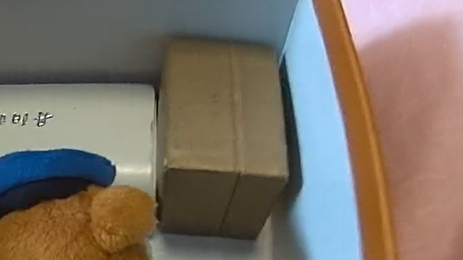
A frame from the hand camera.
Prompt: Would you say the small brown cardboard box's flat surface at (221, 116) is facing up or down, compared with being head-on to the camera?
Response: Up.

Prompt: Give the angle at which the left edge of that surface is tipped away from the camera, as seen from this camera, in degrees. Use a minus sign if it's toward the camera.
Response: -4

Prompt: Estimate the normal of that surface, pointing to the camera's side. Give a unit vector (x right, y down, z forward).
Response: x=0.08, y=-0.52, z=-0.85

